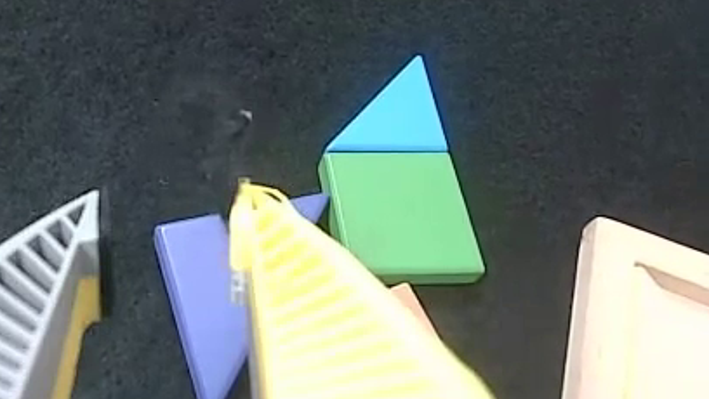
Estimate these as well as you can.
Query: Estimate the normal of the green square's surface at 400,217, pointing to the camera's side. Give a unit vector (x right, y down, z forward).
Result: [0.28, -0.45, -0.84]
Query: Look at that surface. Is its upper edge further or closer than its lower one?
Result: further
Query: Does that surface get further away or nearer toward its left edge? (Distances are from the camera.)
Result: nearer
